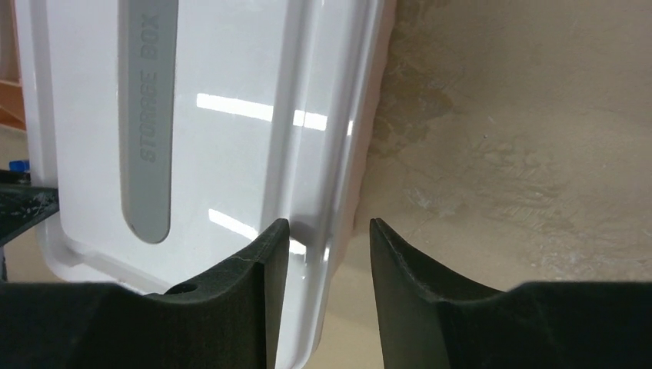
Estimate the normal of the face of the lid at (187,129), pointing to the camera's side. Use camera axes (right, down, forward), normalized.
(-0.38, 0.19, -0.91)
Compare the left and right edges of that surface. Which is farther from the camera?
Left.
